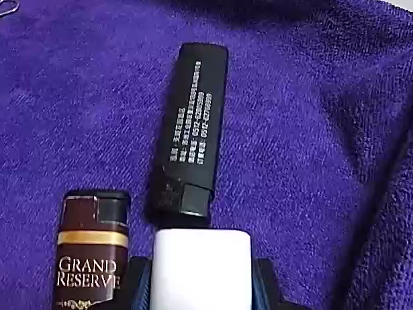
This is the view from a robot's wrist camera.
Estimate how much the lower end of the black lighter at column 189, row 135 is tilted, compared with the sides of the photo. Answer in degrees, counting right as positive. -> -9
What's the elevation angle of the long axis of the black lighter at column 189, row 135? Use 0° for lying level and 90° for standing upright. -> 1 degree
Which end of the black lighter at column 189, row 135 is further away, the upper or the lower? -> the upper end
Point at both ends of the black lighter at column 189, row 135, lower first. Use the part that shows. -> column 174, row 228 and column 205, row 42
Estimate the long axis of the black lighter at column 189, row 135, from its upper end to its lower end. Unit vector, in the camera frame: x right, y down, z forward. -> (-0.11, 0.84, -0.54)
